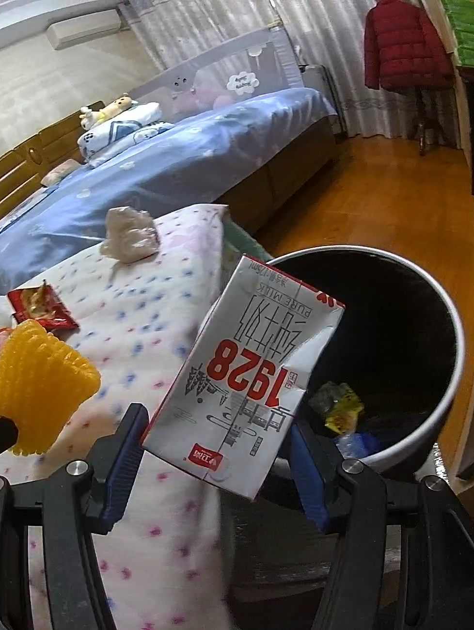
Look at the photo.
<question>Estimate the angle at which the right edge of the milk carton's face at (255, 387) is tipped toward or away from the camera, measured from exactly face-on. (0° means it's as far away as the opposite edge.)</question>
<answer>Away by 5 degrees.</answer>
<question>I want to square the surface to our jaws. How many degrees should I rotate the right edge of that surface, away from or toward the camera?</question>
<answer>Turn it away from the camera by 4 degrees.</answer>
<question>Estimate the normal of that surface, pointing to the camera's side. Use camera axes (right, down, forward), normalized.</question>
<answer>[0.02, -0.27, -0.96]</answer>
